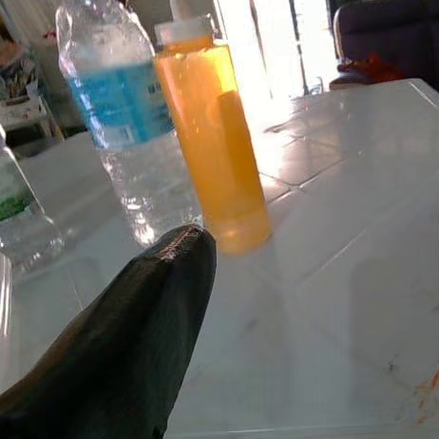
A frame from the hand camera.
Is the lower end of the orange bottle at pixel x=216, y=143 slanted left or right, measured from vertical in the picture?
Right.
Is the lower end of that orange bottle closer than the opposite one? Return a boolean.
False
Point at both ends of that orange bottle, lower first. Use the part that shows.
x=244, y=251 and x=185, y=19
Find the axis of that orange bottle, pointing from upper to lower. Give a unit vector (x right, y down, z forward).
(0.23, 0.85, 0.47)
